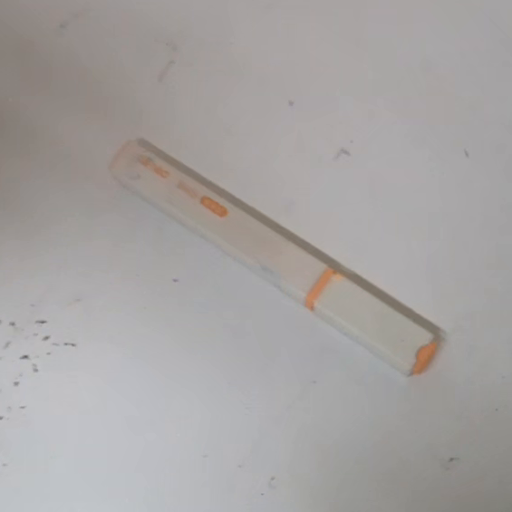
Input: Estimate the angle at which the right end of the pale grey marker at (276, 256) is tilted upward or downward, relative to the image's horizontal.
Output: down by 34°
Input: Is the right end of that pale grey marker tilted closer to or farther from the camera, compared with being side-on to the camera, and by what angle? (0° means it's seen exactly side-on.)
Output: closer by 23°
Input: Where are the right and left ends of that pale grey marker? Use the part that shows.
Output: (433, 362) and (117, 148)
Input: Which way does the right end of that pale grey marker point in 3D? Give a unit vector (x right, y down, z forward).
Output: [0.78, 0.50, -0.39]
